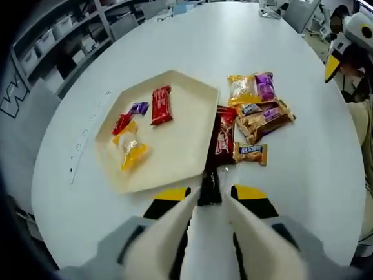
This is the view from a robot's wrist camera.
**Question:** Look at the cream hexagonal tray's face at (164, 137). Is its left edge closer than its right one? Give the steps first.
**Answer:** Normal (right, down, forward): (-0.25, -0.44, -0.86)
Result: no

